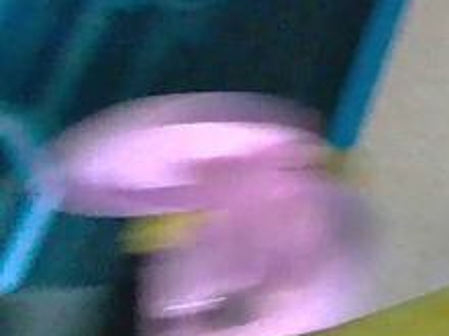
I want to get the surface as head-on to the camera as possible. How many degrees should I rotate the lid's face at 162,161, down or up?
turn it 56 deg up
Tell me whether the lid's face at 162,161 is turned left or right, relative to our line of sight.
left
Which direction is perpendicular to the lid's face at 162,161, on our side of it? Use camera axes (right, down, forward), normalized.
(-0.12, 0.83, -0.55)
